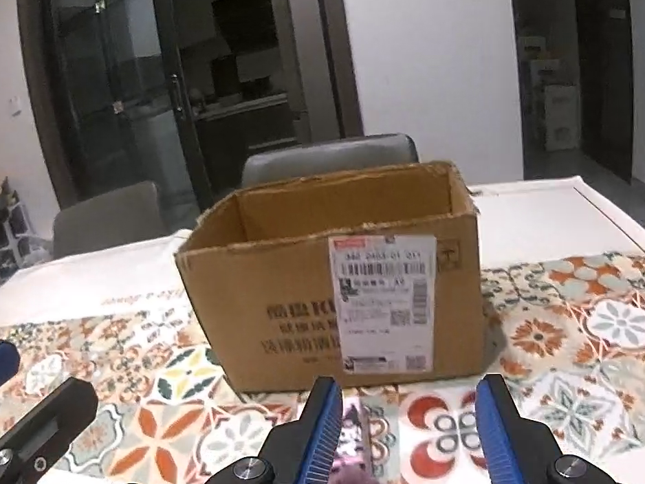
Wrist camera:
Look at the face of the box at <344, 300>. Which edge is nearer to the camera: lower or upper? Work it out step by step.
Normal (right, down, forward): [-0.15, 0.45, -0.88]
Result: upper
